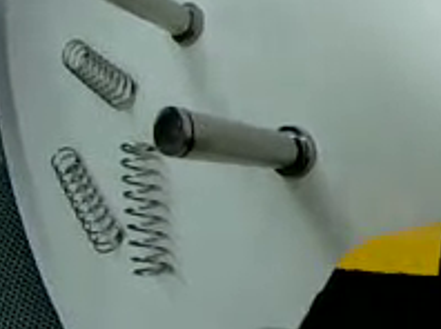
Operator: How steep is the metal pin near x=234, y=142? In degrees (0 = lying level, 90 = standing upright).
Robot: 89°
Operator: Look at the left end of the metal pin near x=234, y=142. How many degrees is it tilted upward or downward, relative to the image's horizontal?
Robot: 9° up
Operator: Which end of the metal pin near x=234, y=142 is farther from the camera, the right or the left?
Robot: right
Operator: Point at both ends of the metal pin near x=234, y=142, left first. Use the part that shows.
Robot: x=154, y=127 and x=315, y=154
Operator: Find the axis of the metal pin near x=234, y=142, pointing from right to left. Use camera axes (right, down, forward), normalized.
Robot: [-0.65, -0.04, -0.76]
